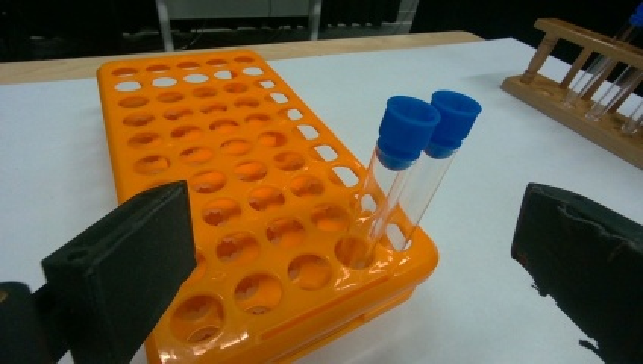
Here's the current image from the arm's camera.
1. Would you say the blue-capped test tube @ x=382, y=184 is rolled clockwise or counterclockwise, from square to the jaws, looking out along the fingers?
clockwise
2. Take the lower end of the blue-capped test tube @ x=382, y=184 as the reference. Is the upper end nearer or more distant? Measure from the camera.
nearer
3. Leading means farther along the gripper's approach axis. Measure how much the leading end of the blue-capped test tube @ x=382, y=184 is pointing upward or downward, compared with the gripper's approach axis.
61 deg downward
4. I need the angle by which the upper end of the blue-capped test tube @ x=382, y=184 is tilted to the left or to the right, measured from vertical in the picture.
22 deg to the right
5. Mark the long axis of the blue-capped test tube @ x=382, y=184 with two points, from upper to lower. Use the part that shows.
x=417, y=99 and x=349, y=267
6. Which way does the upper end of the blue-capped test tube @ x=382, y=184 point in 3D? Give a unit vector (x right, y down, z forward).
[0.13, -0.68, -0.72]
